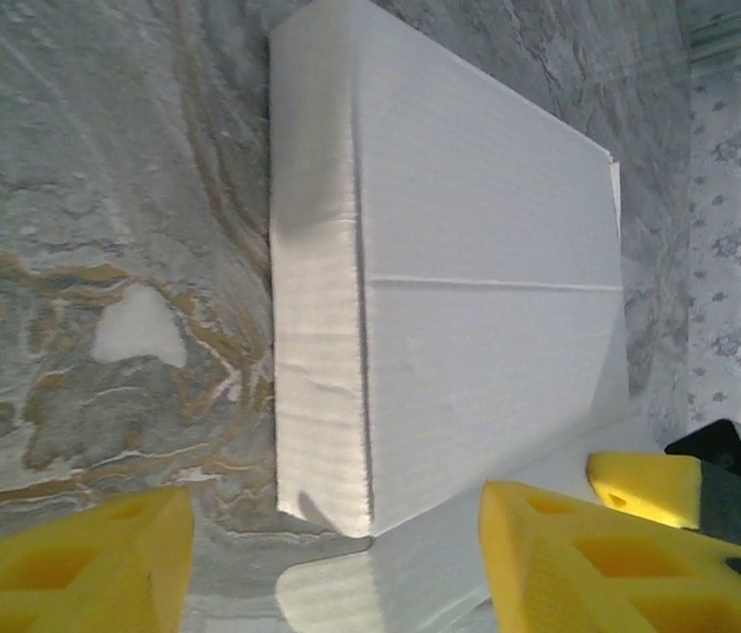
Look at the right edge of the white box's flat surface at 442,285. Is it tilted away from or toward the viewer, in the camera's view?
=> Away from the viewer.
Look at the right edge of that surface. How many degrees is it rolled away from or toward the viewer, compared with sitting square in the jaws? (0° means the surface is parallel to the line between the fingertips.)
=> 45 deg away from the viewer.
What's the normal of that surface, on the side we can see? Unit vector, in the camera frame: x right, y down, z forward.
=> (0.75, -0.04, -0.66)
